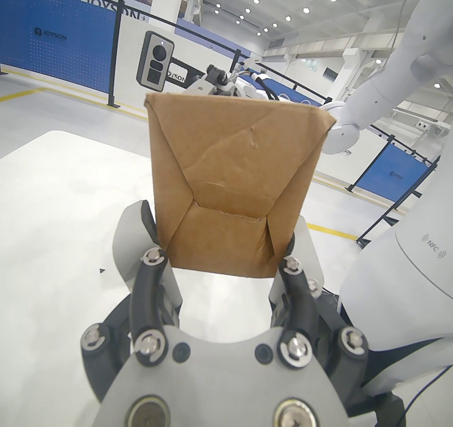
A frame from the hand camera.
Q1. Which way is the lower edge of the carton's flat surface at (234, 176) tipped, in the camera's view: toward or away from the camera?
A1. Away

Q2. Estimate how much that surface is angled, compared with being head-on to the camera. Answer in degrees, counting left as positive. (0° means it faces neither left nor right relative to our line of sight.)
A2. 0

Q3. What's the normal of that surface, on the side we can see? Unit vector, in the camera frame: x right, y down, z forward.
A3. (-0.04, 0.42, -0.91)

